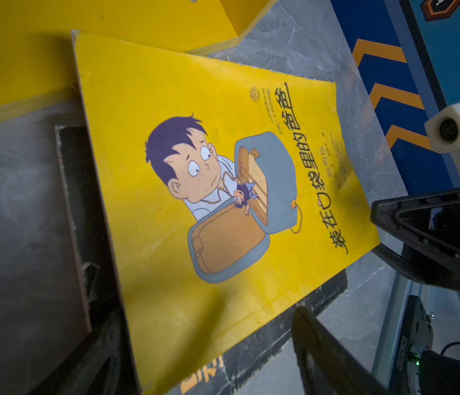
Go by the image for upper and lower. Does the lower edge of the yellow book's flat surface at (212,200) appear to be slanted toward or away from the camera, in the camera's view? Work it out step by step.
Normal (right, down, forward): [0.60, -0.19, -0.78]
Result: Toward

